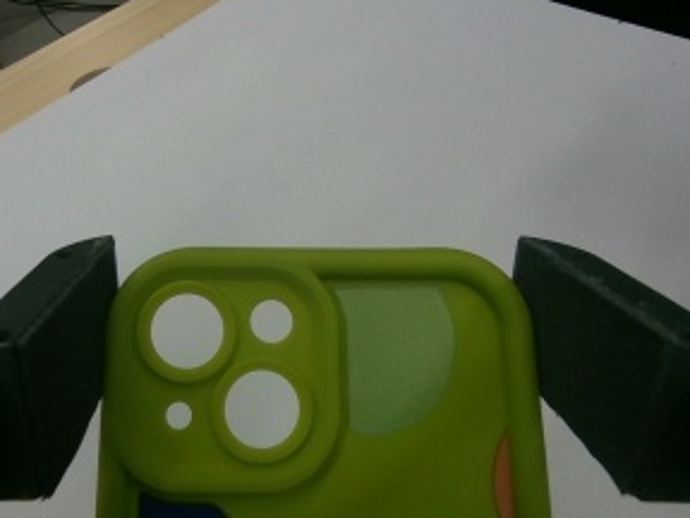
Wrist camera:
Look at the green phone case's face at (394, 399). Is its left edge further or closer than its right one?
Closer
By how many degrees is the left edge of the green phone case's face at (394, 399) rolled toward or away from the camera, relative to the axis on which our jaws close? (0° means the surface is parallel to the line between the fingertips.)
Toward by 4 degrees
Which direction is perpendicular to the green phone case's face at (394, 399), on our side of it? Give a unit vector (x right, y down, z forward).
x=0.21, y=-0.10, z=-0.97
